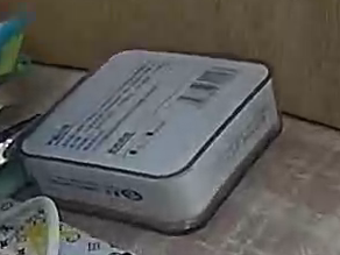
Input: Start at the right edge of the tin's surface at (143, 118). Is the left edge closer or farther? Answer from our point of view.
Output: Farther.
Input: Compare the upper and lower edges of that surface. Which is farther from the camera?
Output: The upper edge.
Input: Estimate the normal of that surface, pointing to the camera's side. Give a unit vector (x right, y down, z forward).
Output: (-0.22, -0.78, -0.58)
